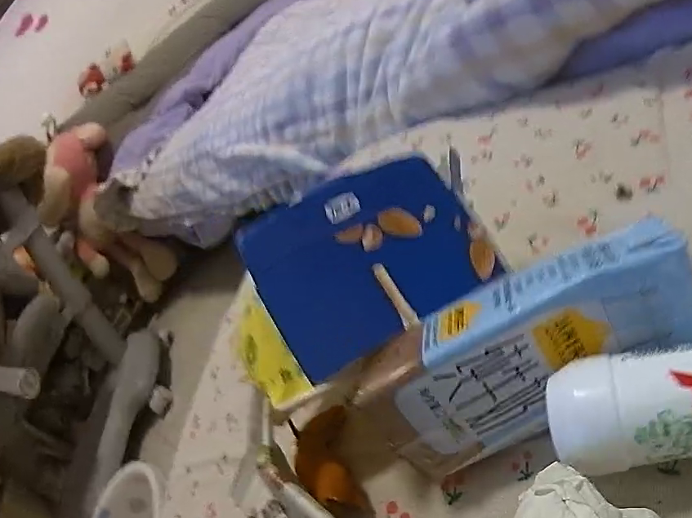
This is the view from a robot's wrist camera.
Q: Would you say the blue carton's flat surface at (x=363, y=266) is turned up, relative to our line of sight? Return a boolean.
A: true
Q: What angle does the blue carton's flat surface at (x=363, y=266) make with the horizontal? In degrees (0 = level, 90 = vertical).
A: 48 deg
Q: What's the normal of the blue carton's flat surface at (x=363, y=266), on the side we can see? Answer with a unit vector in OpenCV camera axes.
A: (0.05, -0.42, -0.90)
